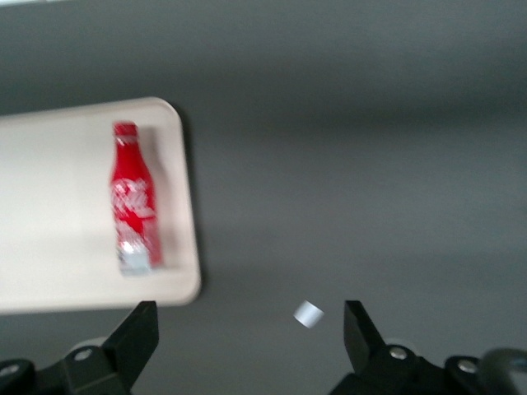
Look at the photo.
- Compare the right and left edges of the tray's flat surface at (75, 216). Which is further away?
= left
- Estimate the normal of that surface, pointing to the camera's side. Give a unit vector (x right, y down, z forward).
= [-0.13, 0.04, -0.99]
